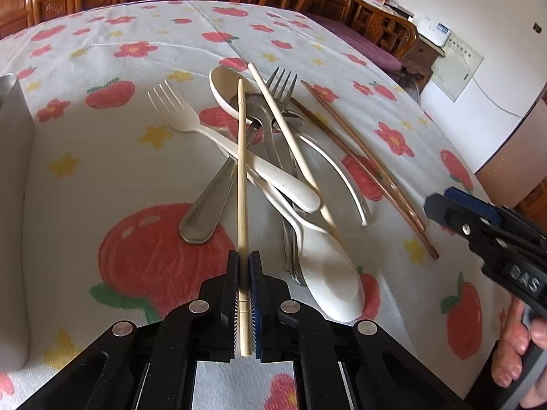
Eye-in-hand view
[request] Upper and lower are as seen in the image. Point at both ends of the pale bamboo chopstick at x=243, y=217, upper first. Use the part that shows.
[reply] x=241, y=79 and x=244, y=356
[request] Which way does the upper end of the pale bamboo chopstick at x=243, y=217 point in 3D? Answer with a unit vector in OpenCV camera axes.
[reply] (-0.07, -0.88, 0.47)
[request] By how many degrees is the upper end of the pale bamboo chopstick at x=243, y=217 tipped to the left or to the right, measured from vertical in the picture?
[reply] To the left by 1 deg.
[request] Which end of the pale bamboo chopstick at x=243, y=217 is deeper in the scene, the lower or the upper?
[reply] The upper end.
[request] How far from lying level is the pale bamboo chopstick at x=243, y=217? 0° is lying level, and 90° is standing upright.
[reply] 4 deg.
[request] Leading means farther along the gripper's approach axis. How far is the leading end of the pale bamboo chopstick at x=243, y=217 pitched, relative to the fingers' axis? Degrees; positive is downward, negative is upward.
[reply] -45
